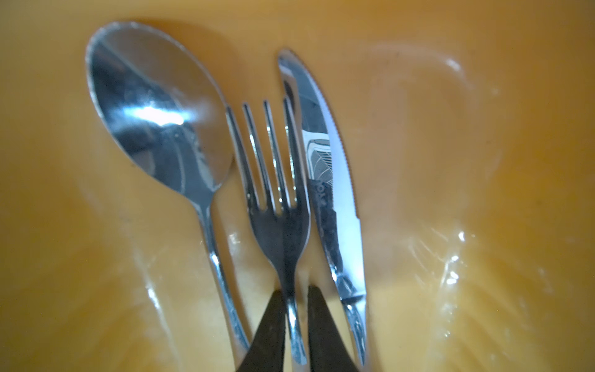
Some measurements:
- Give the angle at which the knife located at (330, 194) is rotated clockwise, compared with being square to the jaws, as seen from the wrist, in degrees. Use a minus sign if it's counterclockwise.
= -16
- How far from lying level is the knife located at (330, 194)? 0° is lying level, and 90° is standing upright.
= 1°
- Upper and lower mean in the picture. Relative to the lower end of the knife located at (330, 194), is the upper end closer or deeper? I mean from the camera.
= Closer
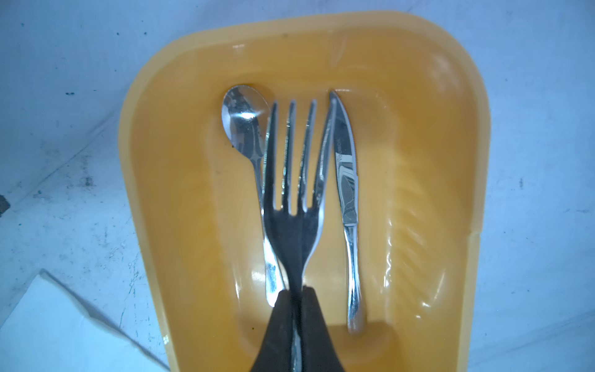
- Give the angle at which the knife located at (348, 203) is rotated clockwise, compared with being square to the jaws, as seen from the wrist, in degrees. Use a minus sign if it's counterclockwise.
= -8
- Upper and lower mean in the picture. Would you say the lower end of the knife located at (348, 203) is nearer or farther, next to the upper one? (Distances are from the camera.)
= Farther
